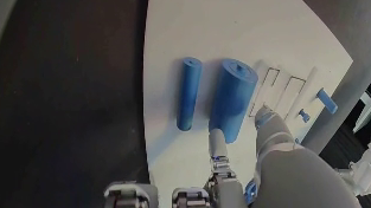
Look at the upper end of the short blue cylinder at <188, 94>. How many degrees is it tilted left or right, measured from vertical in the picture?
right by 9 degrees
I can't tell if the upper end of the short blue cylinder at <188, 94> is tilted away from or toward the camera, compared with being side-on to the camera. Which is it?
toward the camera
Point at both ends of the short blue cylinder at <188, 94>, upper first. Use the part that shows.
<194, 58> and <183, 130>
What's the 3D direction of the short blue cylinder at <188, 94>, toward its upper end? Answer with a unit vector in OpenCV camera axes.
x=0.13, y=-0.82, z=-0.55
